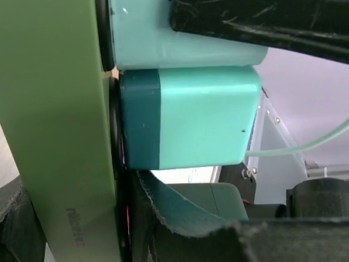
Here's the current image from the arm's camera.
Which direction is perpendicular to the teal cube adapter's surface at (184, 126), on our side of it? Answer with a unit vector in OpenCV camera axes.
[0.13, 0.66, -0.74]

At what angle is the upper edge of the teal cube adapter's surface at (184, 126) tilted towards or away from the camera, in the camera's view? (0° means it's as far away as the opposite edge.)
towards the camera by 41°

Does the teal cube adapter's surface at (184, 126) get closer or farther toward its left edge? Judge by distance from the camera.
closer

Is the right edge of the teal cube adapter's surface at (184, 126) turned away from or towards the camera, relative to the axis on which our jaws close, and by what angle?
towards the camera by 3°

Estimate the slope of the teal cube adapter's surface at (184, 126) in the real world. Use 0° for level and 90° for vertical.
66°

